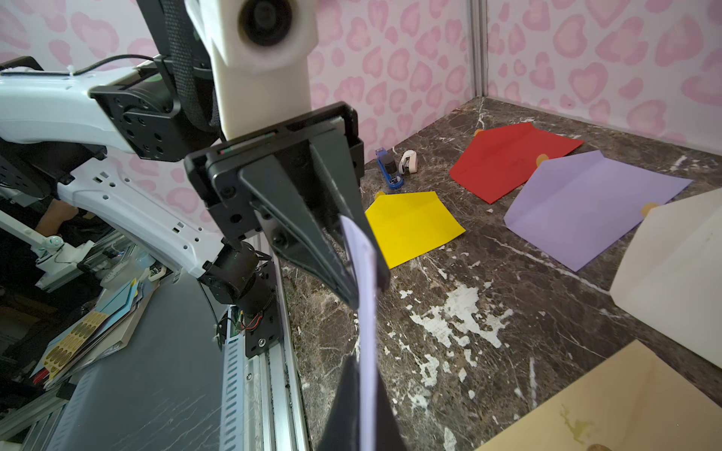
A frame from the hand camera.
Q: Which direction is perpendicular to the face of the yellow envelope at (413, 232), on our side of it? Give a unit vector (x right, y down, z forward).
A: [-0.33, -0.66, -0.67]
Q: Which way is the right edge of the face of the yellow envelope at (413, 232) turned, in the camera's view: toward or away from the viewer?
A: Toward
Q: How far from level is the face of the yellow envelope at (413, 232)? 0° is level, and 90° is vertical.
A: 2°
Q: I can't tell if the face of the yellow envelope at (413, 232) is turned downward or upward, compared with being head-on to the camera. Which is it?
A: Up
